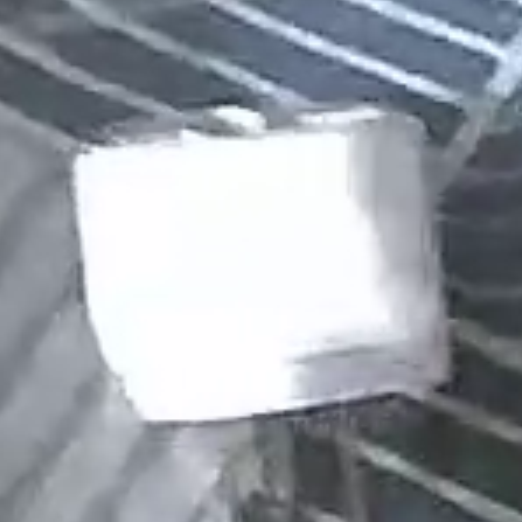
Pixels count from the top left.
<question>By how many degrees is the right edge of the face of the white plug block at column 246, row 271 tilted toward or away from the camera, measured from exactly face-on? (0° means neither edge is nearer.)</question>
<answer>1° away from the camera.</answer>
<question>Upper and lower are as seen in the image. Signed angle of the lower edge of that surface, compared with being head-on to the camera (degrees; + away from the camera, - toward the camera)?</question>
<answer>2</answer>
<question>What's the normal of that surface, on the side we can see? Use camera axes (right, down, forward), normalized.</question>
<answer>x=0.03, y=0.04, z=-1.00</answer>
